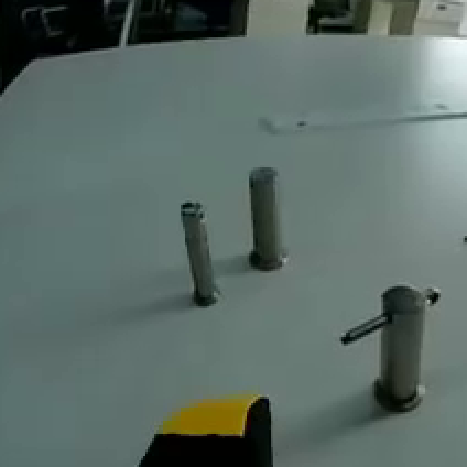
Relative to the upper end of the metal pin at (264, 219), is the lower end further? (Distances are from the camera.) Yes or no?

Yes.

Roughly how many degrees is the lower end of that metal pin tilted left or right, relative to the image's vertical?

Right by 4°.

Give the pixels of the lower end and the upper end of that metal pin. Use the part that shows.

(269, 270) and (262, 168)

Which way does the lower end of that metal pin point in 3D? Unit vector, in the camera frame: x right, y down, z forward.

x=0.10, y=0.84, z=0.54

